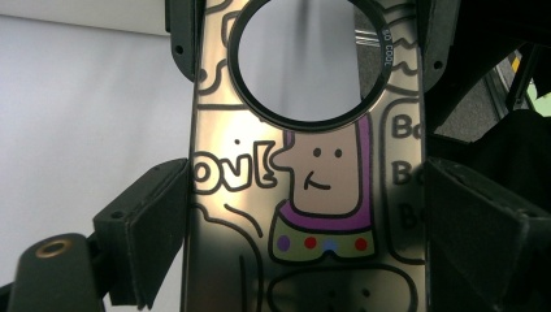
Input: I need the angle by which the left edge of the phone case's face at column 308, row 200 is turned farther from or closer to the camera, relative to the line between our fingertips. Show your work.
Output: Normal (right, down, forward): x=-0.02, y=-0.15, z=-0.99
Line between the fingertips: x=1.00, y=0.00, z=0.00
Result: farther by 1 deg
